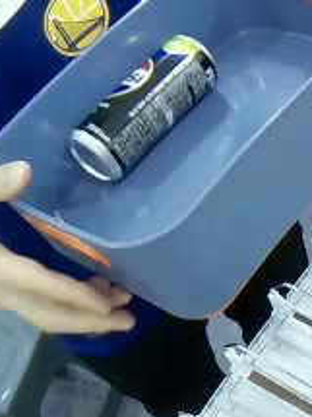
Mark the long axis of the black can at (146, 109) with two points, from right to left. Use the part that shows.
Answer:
(208, 51) and (86, 170)
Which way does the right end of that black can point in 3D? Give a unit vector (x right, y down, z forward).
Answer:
(0.64, -0.72, 0.28)
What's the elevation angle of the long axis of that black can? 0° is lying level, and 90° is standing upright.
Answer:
1 degree.
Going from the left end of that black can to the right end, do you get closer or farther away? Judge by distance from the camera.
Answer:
Farther away.
